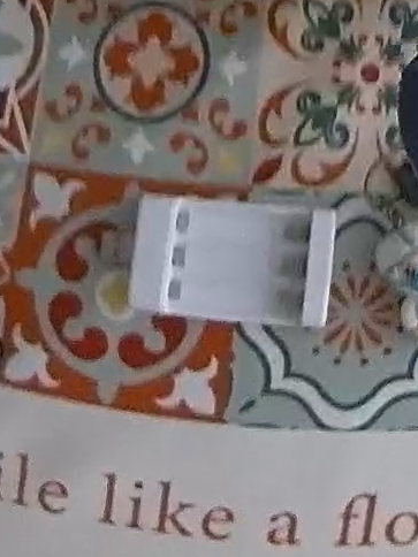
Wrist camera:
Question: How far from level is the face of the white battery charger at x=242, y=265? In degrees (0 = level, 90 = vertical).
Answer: 2°

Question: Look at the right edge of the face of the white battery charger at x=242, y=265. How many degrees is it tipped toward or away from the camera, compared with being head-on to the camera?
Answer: 2° toward the camera

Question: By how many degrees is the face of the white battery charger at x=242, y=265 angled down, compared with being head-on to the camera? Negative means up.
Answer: 3

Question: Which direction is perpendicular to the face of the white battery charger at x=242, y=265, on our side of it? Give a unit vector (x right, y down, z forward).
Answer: (-0.09, 0.07, -0.99)

